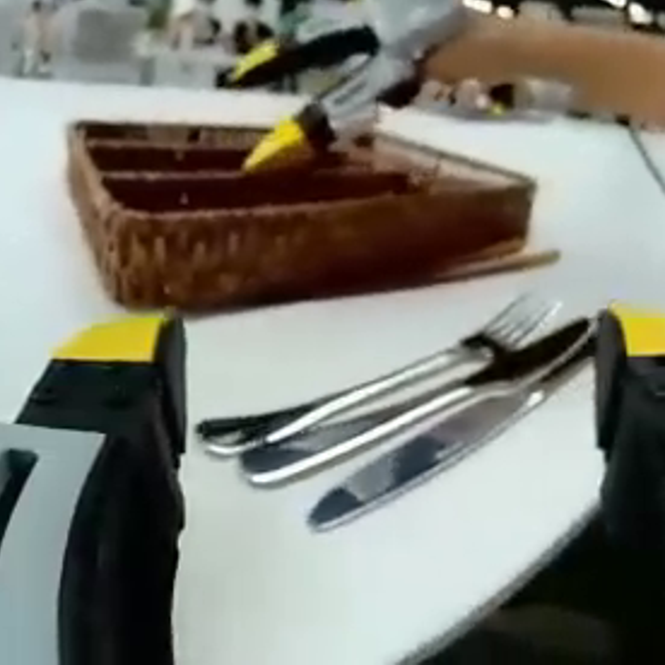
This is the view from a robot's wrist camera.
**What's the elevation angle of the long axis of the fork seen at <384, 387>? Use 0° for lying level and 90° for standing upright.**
0 degrees

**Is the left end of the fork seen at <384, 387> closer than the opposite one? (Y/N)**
Y

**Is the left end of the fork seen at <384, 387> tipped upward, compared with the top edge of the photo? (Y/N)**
N

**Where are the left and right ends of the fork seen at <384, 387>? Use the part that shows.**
<202, 446> and <557, 303>

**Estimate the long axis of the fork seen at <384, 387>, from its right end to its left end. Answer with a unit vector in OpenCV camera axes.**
x=-0.81, y=0.24, z=-0.54

